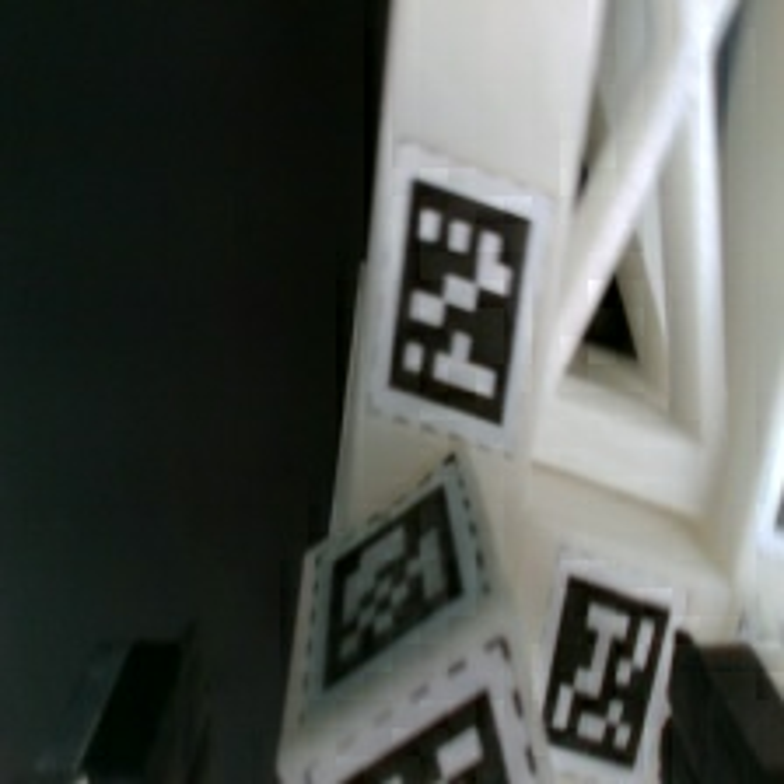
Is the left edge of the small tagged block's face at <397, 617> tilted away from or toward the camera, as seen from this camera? Away from the camera.
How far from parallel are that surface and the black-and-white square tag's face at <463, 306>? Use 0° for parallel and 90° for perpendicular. 89 degrees.
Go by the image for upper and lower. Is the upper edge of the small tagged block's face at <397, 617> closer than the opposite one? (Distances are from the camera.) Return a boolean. False
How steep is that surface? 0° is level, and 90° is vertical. 89 degrees.
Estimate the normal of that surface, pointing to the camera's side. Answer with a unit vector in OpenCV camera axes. x=-0.39, y=-0.87, z=-0.30
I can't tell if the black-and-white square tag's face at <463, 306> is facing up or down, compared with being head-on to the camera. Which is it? Down.
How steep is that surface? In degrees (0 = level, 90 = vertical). 2 degrees.
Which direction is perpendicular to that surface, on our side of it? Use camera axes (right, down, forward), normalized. x=0.02, y=0.31, z=-0.95
